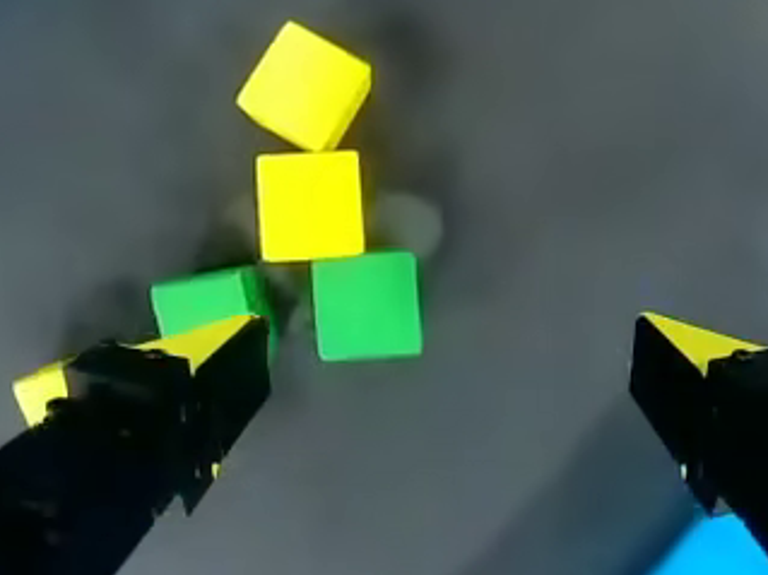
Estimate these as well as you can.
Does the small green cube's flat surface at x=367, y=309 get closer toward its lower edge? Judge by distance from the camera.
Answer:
No
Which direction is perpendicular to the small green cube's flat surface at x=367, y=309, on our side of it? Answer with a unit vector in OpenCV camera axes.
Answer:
x=0.02, y=0.11, z=-0.99
